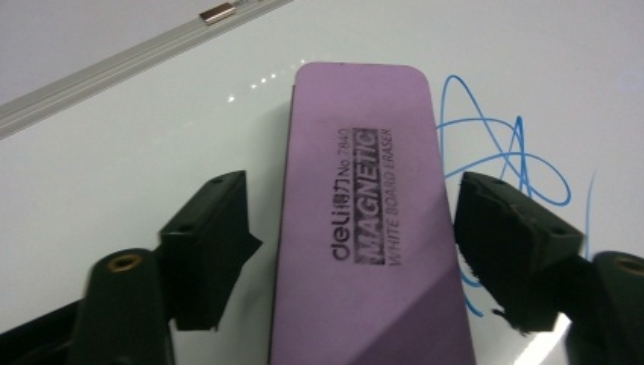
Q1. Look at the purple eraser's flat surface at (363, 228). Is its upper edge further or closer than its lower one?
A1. further

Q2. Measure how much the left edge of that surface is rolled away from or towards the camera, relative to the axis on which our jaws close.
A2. towards the camera by 2°

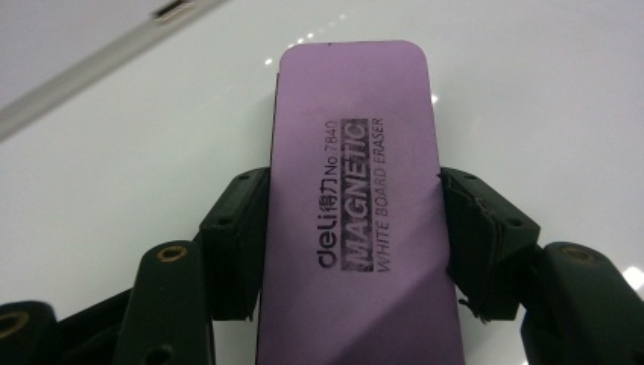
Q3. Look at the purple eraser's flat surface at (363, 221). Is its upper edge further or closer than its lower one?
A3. further

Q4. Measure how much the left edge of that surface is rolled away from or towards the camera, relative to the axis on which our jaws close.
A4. away from the camera by 2°

